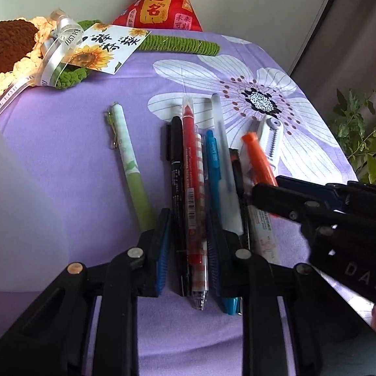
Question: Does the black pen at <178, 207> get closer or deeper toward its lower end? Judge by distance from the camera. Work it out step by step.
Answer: Ends: lower <185, 296>; upper <173, 116>
Axis, upper to lower (right, down, forward): x=0.08, y=0.91, z=-0.41
Result: Closer

